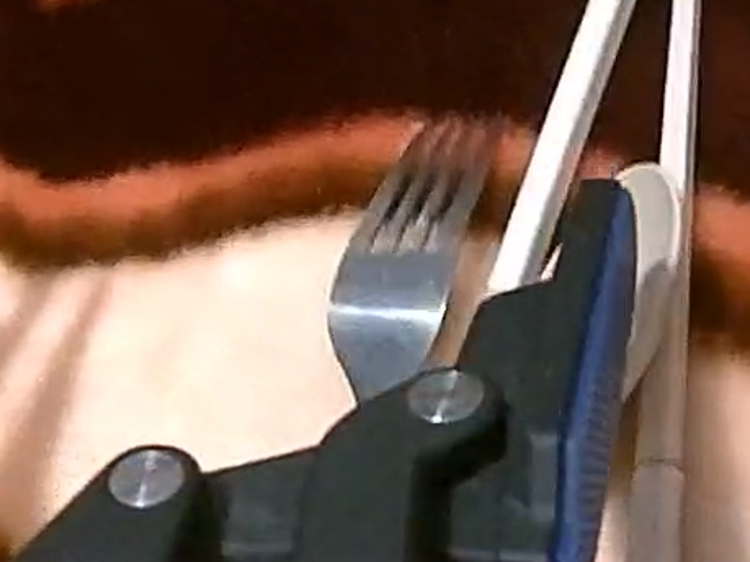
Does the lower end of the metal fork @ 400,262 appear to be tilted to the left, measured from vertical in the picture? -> Yes
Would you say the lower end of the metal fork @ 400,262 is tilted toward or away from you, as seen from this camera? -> Toward
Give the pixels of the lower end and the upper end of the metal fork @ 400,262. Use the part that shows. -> 357,400 and 447,124
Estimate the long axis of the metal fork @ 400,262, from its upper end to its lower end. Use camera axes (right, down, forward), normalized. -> x=-0.31, y=0.88, z=-0.36
